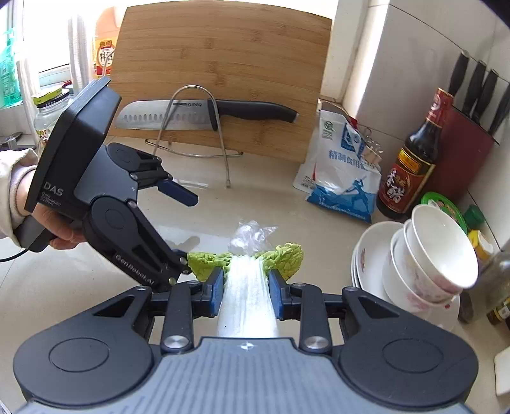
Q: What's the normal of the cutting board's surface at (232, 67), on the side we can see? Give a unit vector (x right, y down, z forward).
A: [-0.04, 0.35, -0.93]
